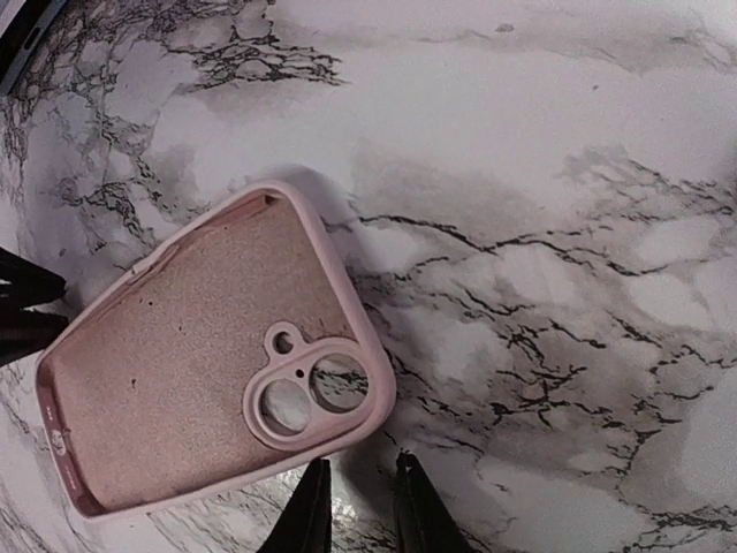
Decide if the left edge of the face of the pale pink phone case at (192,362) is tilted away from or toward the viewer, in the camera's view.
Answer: away
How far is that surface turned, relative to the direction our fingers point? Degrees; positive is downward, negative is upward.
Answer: -32
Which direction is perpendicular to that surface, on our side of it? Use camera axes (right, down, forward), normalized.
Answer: [-0.25, -0.09, -0.96]
